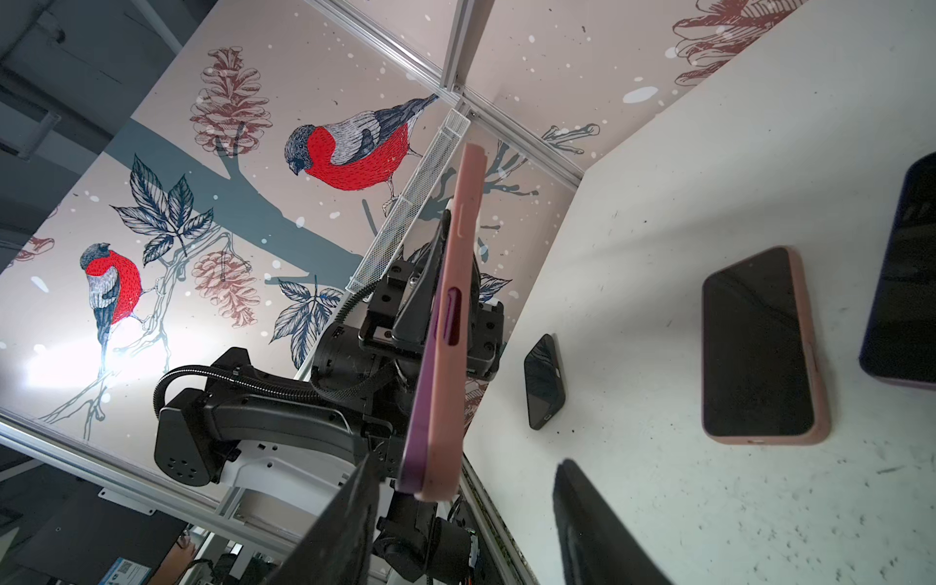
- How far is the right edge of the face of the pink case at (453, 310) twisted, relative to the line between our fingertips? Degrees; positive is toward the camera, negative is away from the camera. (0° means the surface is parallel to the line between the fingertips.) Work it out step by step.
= Normal (right, down, forward): x=0.29, y=-0.47, z=-0.84
Line between the fingertips: x=1.00, y=0.00, z=0.01
Result: -16
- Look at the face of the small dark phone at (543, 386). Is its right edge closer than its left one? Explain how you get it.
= Normal (right, down, forward): x=-0.86, y=-0.47, z=-0.20
Result: Yes
